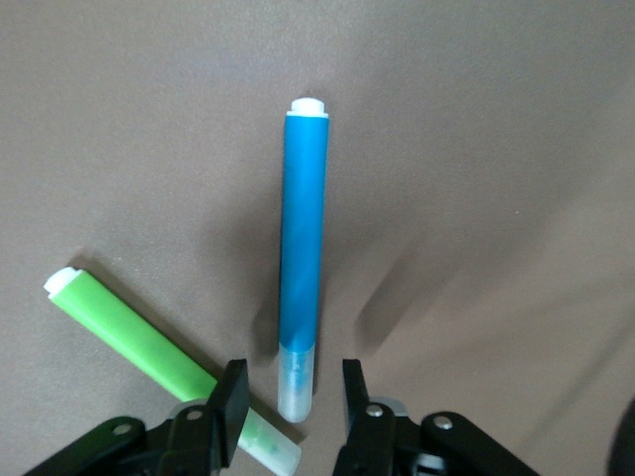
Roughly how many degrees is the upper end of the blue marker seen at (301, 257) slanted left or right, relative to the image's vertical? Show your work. Ends: upper (308, 98); lower (294, 423)
Result: 2° right.
